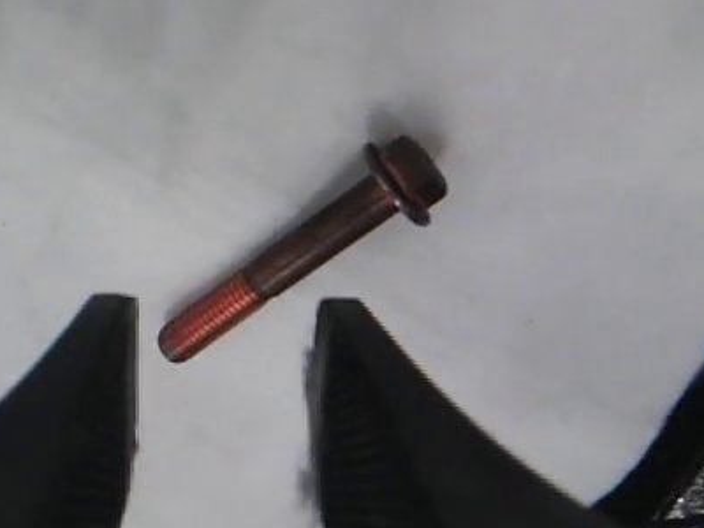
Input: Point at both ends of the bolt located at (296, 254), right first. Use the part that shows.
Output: (432, 158) and (160, 350)
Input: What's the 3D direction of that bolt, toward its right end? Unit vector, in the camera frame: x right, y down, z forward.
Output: (0.80, -0.55, -0.25)
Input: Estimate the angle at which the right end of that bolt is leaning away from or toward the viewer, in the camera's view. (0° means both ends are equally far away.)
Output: toward the viewer by 18 degrees
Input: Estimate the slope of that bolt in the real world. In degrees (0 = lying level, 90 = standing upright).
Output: 3 degrees
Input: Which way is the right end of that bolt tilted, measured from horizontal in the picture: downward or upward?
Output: upward
